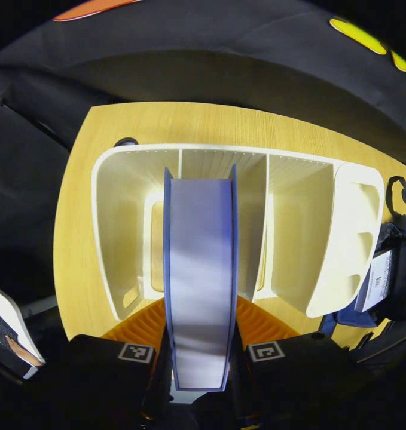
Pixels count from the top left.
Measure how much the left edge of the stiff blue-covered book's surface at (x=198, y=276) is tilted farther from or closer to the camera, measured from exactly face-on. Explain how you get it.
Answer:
Normal (right, down, forward): [0.00, -0.18, -0.98]
Result: farther from the camera by 1°
